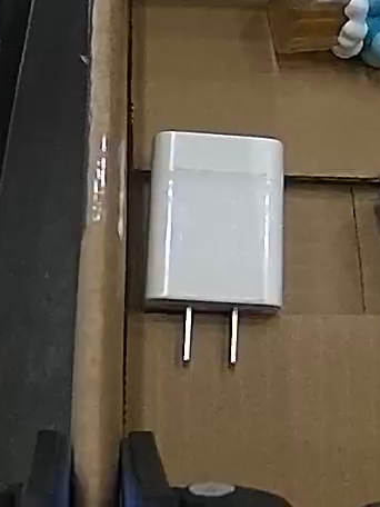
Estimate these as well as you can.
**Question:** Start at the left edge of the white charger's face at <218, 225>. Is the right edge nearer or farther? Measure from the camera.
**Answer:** farther

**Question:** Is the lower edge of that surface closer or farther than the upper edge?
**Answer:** closer

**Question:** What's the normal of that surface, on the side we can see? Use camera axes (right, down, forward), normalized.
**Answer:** x=0.11, y=-0.23, z=-0.97

